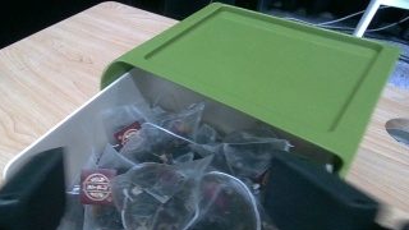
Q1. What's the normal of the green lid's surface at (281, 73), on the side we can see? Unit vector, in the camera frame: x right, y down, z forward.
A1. [0.11, -0.77, -0.62]

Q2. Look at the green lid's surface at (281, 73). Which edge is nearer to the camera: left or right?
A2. The left edge.

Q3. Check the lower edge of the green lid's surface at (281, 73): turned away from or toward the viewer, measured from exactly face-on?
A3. Toward the viewer.

